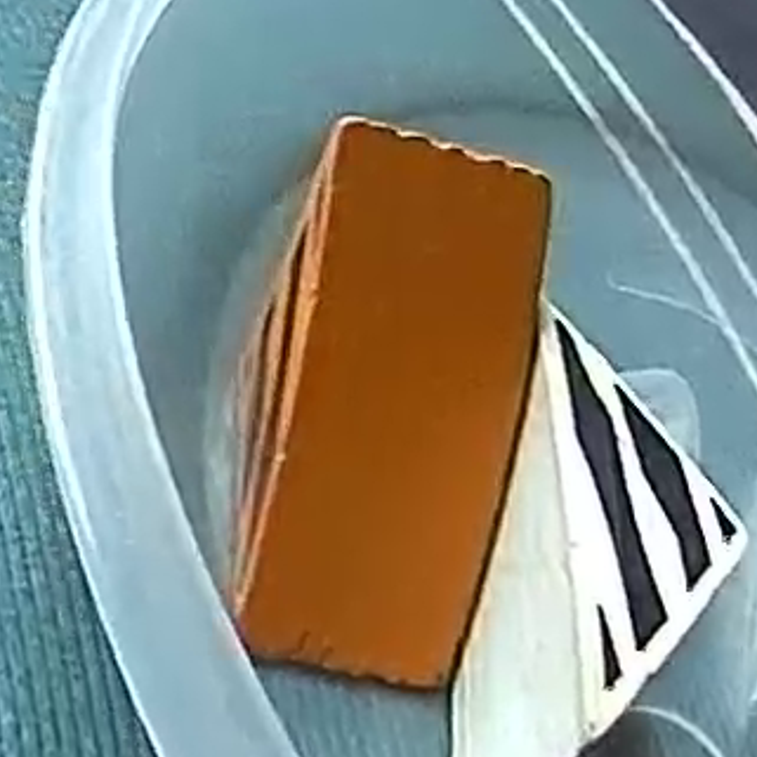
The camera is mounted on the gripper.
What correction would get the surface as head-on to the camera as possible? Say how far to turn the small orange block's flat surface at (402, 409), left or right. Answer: turn it 19 degrees left
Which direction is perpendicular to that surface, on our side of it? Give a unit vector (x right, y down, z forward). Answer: (0.30, 0.11, -0.95)
